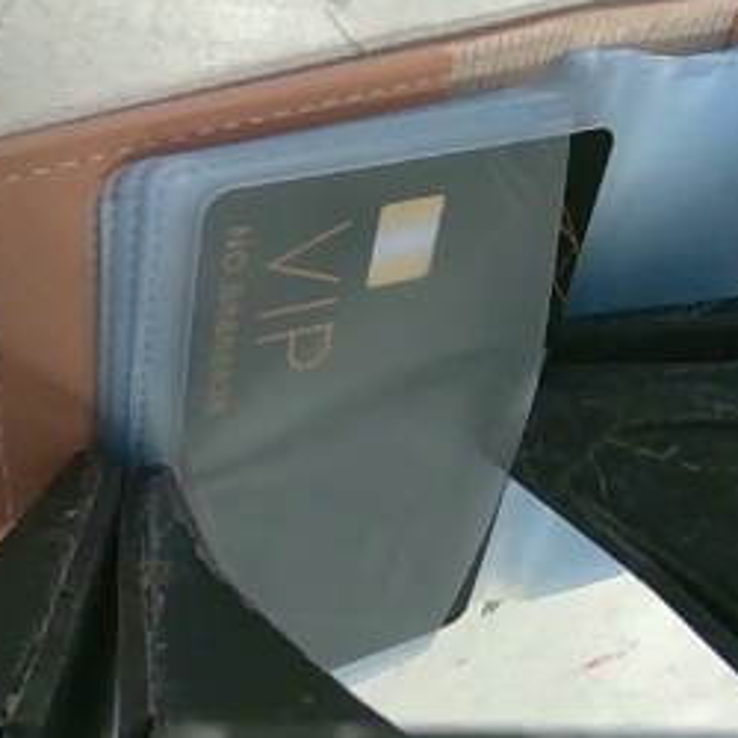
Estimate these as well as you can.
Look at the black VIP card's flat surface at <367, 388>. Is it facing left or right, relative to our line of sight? Right.
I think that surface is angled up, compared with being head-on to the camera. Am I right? Nope.
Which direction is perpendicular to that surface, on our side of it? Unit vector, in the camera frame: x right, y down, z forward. (0.53, 0.55, -0.64)
